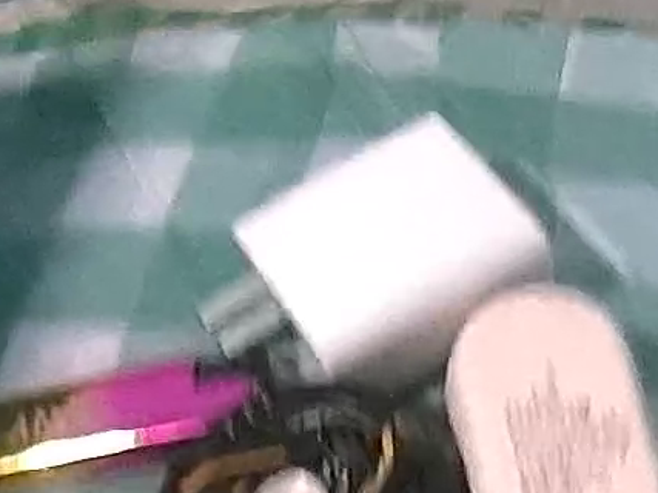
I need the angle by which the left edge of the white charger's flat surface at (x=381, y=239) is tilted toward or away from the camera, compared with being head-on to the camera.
Away by 14°.
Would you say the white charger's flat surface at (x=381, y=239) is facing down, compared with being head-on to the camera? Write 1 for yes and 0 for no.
0
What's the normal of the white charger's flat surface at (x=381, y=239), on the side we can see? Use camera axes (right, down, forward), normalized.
x=-0.24, y=-0.60, z=-0.77
